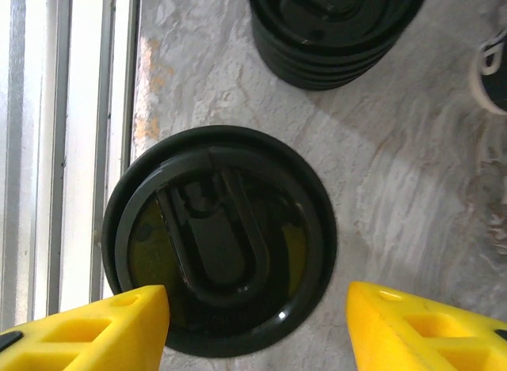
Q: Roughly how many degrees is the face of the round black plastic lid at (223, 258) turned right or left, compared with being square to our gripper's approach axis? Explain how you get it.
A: Normal (right, down, forward): [0.09, 0.03, -1.00]
Fingers: [0.00, -0.44, 0.90]
Result: right by 6°
